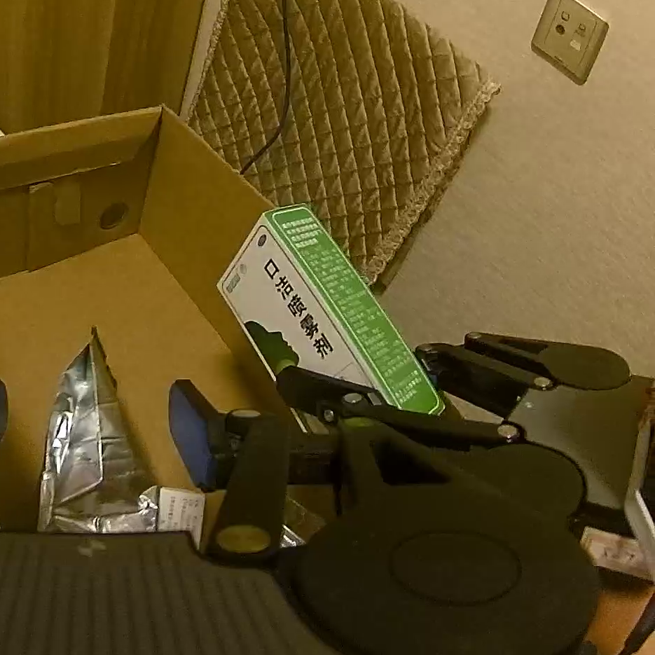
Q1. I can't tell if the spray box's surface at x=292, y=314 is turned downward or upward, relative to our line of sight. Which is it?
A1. Down

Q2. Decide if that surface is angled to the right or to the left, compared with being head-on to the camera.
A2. Left

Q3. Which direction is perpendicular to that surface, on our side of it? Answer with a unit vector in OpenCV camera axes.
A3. x=-0.60, y=0.23, z=-0.76

